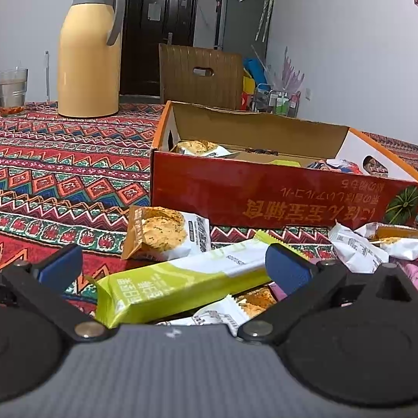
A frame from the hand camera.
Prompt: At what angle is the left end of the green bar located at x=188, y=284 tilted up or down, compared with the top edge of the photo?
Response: down by 16°

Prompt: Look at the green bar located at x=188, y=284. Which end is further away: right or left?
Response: right

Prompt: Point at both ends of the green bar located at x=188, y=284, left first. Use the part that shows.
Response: x=92, y=307 and x=280, y=253

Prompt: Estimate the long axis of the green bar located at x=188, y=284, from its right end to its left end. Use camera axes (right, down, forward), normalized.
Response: [-0.84, 0.16, -0.51]

